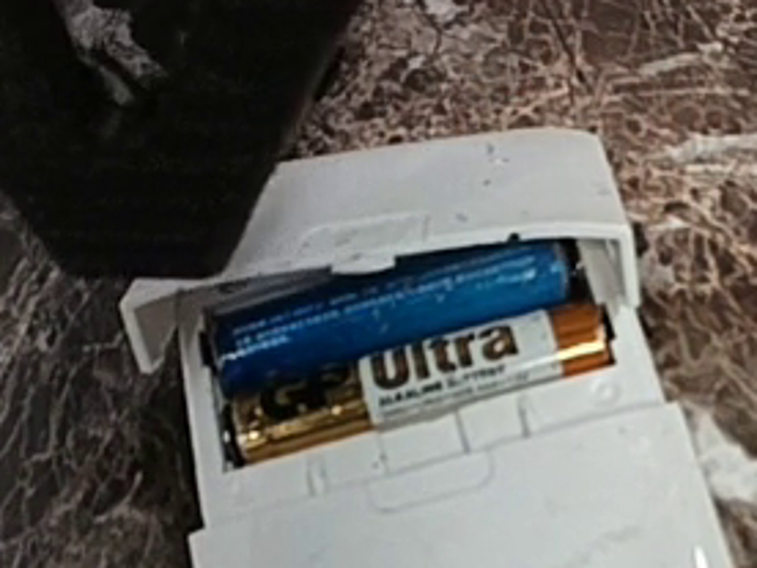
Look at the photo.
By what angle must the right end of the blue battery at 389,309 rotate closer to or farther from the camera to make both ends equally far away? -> turn it farther from the camera by 8 degrees
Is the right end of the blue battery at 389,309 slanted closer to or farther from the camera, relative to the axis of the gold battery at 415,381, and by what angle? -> closer by 3 degrees
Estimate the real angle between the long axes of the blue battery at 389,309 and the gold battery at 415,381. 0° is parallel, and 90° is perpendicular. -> 4 degrees
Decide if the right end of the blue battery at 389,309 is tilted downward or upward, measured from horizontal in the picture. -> up
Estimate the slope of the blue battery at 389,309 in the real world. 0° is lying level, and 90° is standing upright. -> 2 degrees
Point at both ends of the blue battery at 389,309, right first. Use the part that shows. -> 569,264 and 210,360
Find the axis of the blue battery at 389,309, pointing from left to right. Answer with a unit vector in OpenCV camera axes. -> [0.96, -0.25, -0.13]
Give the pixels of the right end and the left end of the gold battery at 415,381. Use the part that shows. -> 607,327 and 224,440
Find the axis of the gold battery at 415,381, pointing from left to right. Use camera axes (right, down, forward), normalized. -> [0.96, -0.28, -0.08]
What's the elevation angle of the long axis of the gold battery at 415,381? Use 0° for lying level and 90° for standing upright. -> 0 degrees
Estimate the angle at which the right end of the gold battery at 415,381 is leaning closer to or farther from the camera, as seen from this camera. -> closer by 4 degrees
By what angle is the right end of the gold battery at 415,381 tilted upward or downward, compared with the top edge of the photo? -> up by 16 degrees
